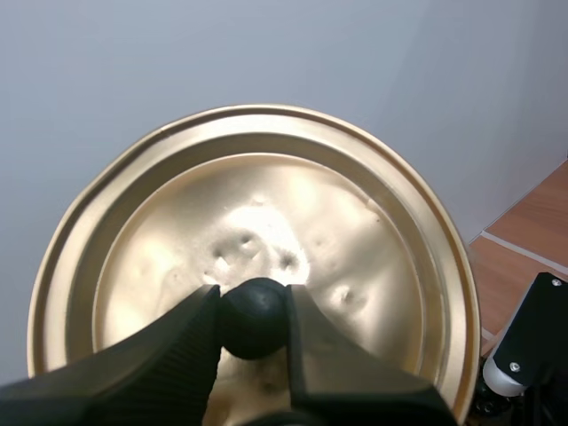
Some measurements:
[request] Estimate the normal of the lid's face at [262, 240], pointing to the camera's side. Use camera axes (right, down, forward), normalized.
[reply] x=-0.04, y=-0.18, z=-0.98
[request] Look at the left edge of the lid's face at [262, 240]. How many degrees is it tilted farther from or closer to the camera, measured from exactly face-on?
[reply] 6° farther from the camera
